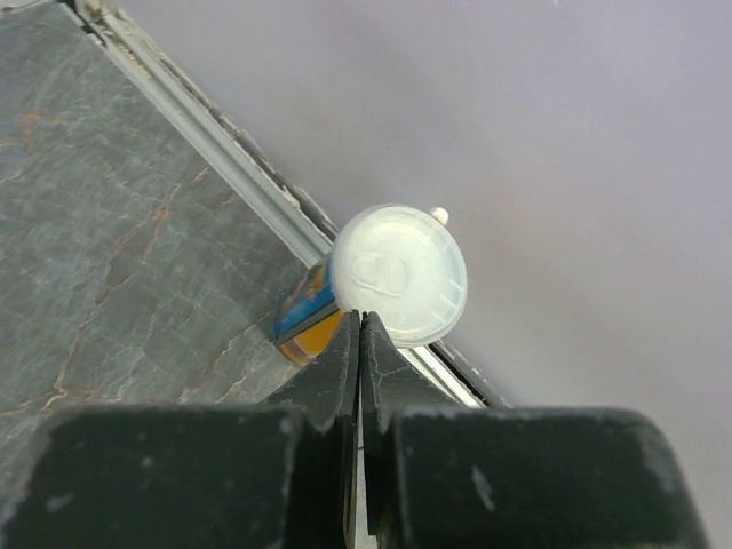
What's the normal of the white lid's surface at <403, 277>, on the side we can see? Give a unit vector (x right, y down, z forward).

[0.34, -0.26, -0.90]

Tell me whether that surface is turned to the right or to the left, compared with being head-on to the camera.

To the right

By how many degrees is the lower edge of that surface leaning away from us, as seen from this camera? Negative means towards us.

-16

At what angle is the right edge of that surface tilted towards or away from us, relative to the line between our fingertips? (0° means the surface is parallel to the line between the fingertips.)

19° away from us

